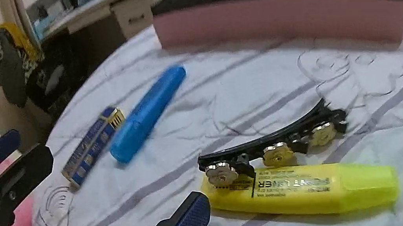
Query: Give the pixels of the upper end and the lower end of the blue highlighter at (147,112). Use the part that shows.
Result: (182,66) and (117,160)
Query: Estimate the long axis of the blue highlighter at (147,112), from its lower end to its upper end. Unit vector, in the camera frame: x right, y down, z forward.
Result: [0.41, -0.70, 0.58]
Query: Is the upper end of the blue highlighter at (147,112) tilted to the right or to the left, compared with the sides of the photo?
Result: Right.
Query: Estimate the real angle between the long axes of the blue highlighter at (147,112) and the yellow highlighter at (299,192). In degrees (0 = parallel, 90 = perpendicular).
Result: 81°.
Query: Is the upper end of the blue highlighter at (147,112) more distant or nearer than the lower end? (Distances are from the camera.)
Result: More distant.
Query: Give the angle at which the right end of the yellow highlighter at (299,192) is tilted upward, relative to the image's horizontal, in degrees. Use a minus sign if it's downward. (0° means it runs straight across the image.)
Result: 4
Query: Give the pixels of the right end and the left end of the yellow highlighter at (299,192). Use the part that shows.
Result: (397,182) and (201,194)
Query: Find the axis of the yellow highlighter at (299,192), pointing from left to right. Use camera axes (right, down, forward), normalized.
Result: [0.88, -0.10, -0.47]
